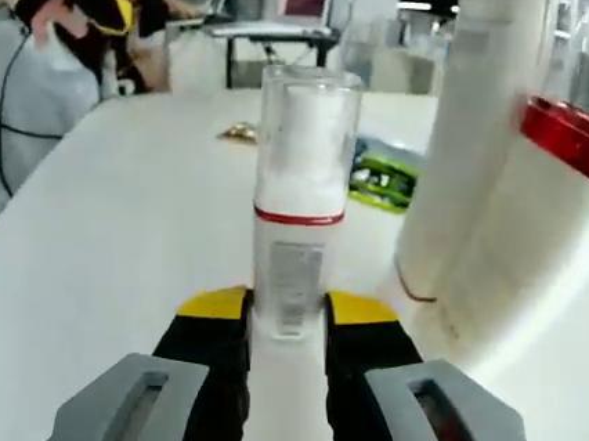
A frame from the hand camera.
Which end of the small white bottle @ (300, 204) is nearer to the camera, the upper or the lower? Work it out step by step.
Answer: Ends: upper (313, 67); lower (284, 339)
Axis, lower to upper (right, down, forward): (0.08, -0.84, -0.53)
Result: The upper end.
